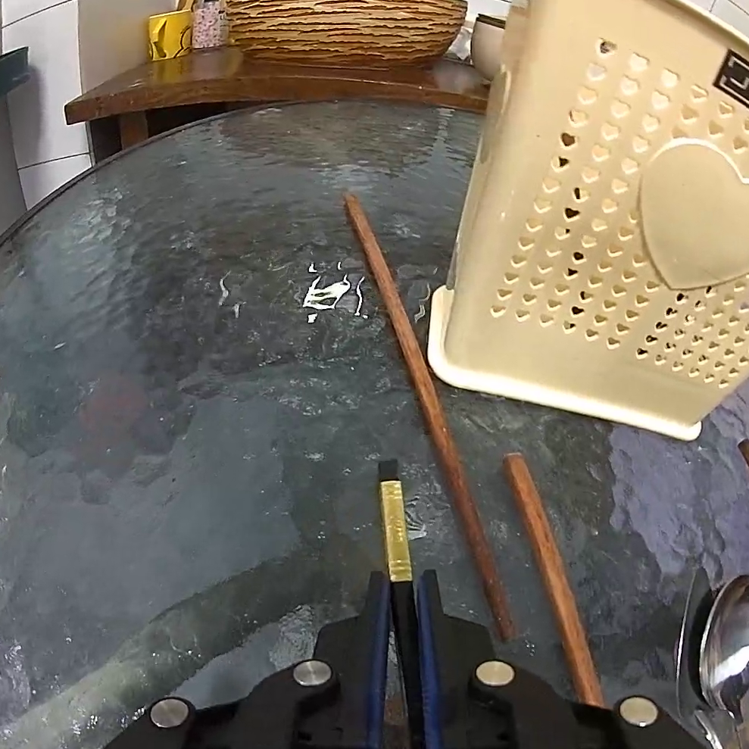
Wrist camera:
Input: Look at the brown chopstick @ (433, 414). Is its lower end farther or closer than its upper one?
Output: closer
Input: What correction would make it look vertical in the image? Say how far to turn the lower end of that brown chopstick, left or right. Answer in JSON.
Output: {"turn": "left", "degrees": 20}
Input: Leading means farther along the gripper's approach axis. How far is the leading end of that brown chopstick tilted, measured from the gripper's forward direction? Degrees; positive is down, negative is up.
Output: -47
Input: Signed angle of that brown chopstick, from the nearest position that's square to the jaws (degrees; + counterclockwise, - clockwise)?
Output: 20
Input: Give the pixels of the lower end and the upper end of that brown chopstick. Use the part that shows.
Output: (510, 639) and (350, 192)
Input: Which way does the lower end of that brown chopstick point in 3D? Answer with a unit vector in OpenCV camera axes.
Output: x=0.22, y=0.75, z=-0.62
